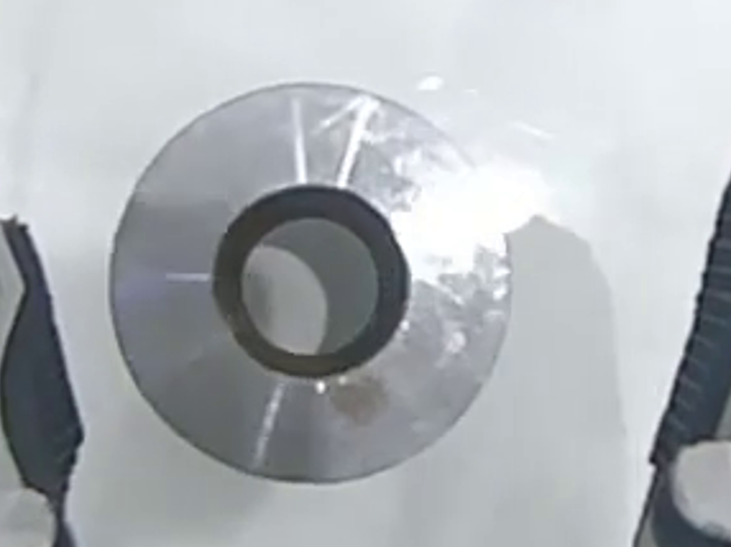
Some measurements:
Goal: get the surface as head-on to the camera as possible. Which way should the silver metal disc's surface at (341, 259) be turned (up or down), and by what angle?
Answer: Turn it down by 1 degree
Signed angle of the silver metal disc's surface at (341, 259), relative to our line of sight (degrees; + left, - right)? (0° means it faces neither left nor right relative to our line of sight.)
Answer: -2
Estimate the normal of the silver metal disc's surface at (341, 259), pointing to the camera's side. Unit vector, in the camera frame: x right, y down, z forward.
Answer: x=0.05, y=0.00, z=-1.00
